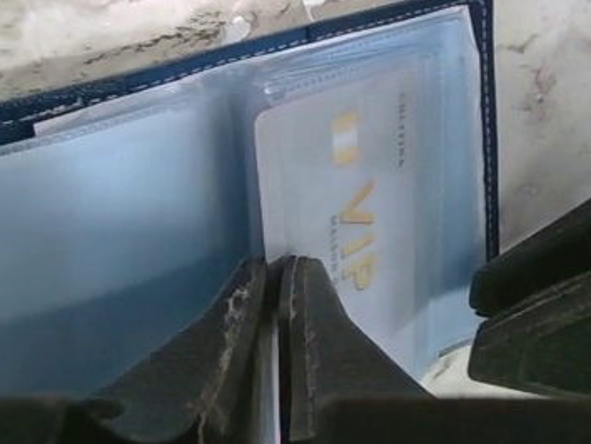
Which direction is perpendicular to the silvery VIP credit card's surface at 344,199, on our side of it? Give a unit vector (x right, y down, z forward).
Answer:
[0.66, 0.25, -0.71]
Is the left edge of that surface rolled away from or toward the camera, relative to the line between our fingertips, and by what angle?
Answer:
Toward by 42 degrees.
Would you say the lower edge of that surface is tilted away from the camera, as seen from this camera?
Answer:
Yes.
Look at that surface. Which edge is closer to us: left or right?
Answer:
Left.
